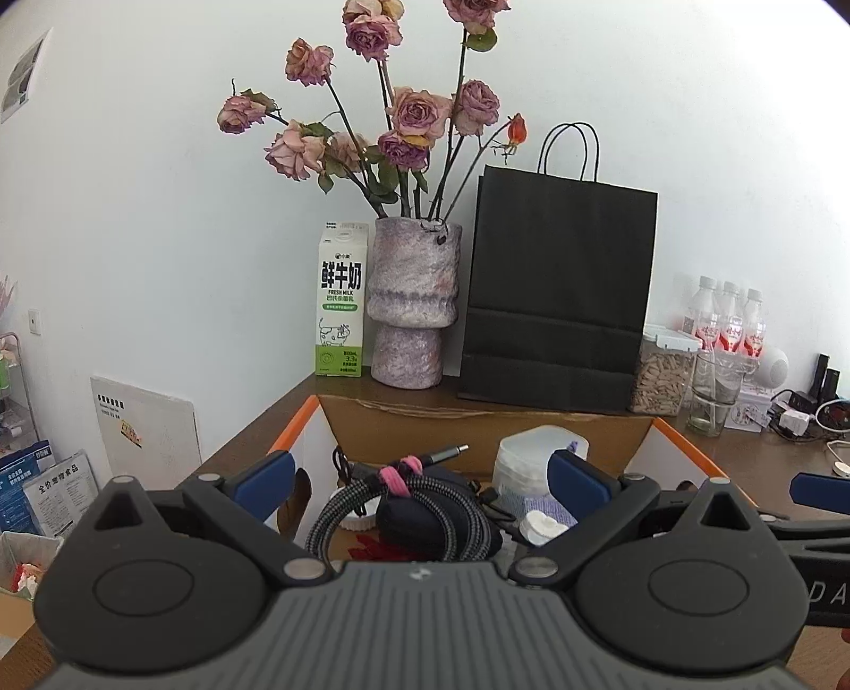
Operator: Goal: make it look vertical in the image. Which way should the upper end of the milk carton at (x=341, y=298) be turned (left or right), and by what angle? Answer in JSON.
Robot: {"turn": "left", "degrees": 3}
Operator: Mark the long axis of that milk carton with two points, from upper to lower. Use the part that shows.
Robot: (x=346, y=222) and (x=338, y=375)
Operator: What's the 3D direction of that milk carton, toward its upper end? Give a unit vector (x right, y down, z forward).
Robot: x=0.08, y=-0.97, z=-0.21
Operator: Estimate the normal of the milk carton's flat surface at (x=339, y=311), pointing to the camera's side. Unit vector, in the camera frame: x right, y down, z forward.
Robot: x=0.10, y=0.23, z=-0.97
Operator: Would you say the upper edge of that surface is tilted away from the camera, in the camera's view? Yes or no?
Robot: no
